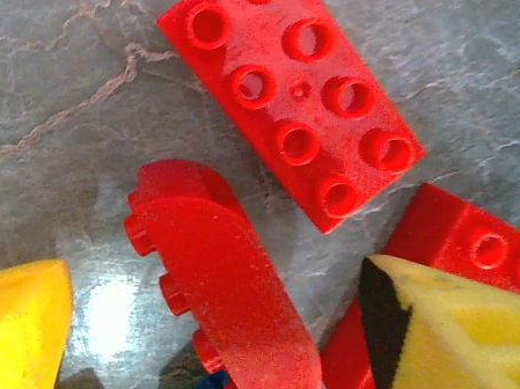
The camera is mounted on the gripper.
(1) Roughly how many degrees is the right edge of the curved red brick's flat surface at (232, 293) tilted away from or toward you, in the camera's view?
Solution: 7° away from me
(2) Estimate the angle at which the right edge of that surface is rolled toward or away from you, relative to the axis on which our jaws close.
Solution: 5° away from me
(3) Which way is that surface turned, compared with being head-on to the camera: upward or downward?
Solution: downward
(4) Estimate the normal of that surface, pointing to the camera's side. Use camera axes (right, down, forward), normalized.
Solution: x=0.17, y=0.30, z=-0.94
